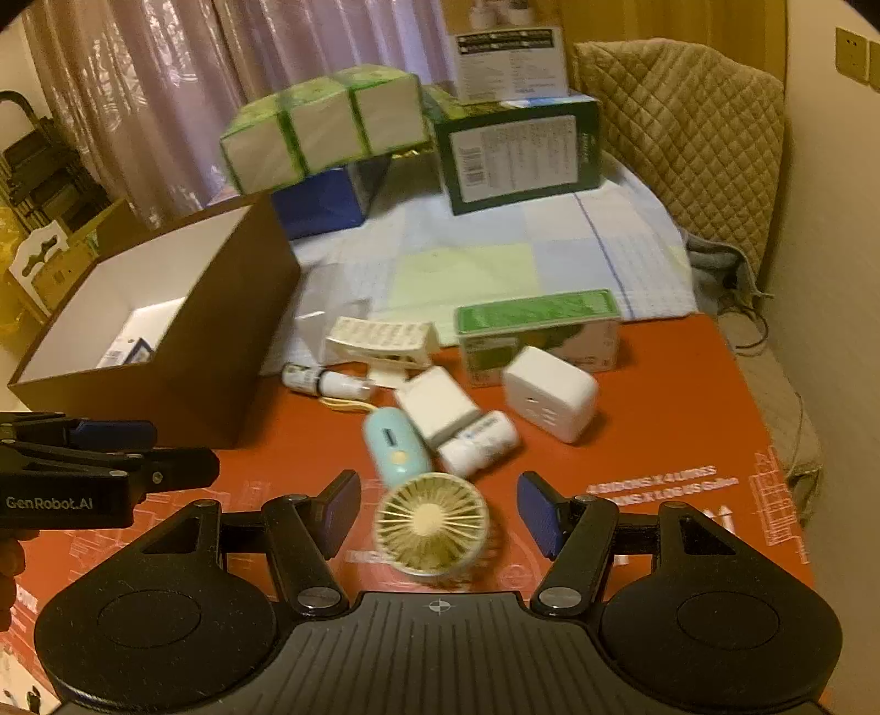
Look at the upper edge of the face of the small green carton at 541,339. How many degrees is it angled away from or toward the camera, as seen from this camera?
Toward the camera by 42°

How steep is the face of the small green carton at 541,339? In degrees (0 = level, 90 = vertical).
86°

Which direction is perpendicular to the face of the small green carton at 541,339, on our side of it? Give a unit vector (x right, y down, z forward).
x=-0.01, y=0.69, z=-0.72

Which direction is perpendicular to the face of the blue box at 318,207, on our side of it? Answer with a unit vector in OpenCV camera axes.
x=0.01, y=0.75, z=-0.66

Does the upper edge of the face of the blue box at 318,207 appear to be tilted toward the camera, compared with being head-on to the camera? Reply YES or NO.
YES

